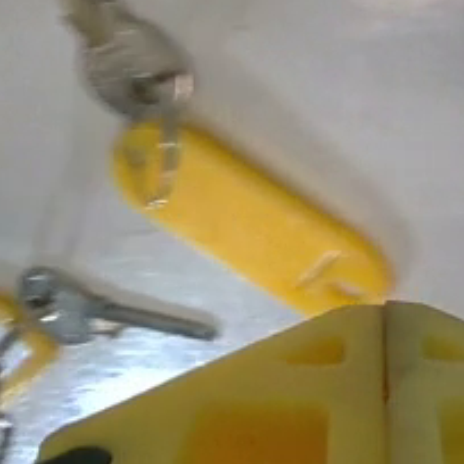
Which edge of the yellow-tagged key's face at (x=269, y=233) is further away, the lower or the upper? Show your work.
Normal (right, down, forward): [-0.43, 0.65, -0.63]
Result: lower
